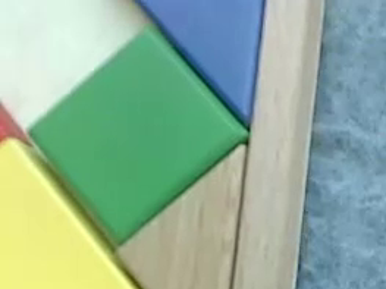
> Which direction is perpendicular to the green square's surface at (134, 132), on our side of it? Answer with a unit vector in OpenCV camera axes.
x=-0.41, y=-0.39, z=-0.82
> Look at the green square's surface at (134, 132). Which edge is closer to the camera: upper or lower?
lower
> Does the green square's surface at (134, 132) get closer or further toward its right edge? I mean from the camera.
closer
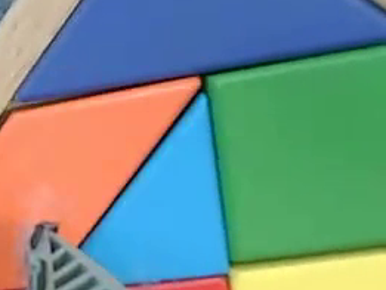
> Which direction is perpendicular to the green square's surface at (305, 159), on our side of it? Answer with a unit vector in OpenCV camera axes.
x=0.22, y=0.19, z=-0.96
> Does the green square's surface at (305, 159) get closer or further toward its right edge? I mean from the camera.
further
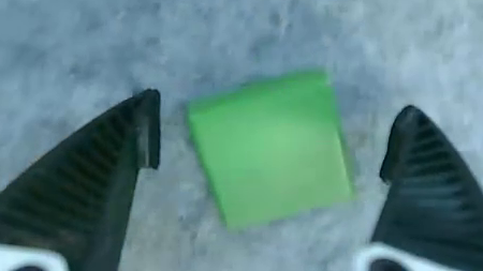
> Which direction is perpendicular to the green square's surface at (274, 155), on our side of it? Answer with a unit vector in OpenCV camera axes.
x=0.08, y=0.45, z=-0.89
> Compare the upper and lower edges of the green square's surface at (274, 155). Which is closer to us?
upper
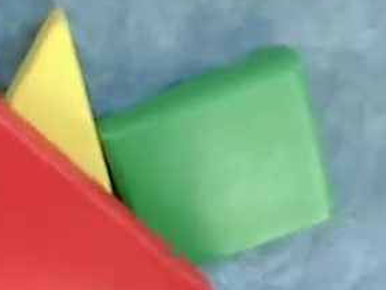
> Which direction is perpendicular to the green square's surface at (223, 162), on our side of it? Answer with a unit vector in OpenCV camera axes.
x=0.28, y=0.34, z=-0.90
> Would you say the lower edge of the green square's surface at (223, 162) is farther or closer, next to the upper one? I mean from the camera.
farther
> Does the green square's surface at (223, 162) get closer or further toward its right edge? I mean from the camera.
further
